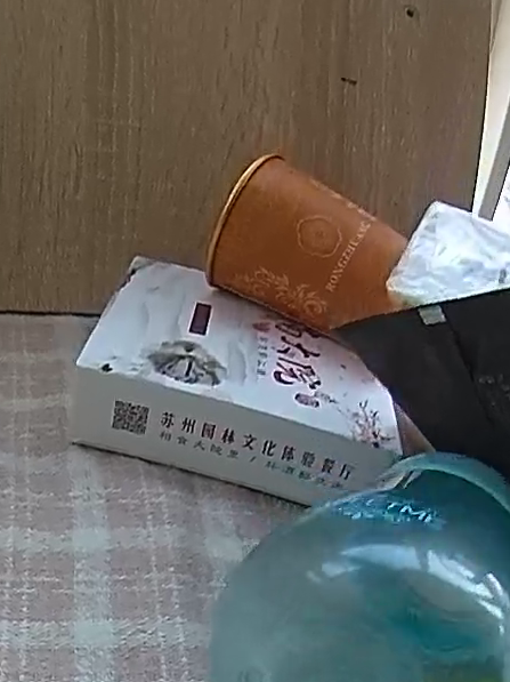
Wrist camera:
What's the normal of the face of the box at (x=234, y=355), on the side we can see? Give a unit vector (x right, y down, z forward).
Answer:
(0.23, -0.87, -0.44)
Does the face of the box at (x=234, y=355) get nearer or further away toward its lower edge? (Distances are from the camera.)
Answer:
Nearer
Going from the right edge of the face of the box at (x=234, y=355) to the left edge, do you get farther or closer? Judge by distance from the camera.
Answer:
Closer
